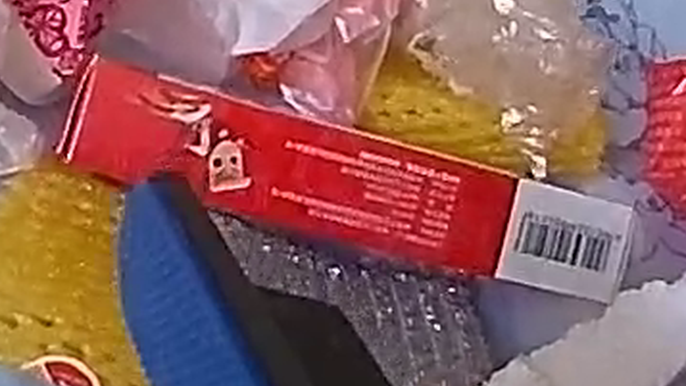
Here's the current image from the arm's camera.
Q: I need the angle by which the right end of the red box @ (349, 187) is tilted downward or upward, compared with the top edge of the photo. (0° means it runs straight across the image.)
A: 17 degrees down
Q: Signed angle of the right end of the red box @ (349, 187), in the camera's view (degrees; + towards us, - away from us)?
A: -16
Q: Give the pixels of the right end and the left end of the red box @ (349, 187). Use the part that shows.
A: (623, 266) and (72, 101)
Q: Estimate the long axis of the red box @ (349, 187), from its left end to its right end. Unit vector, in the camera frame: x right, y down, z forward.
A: [0.92, 0.29, 0.26]
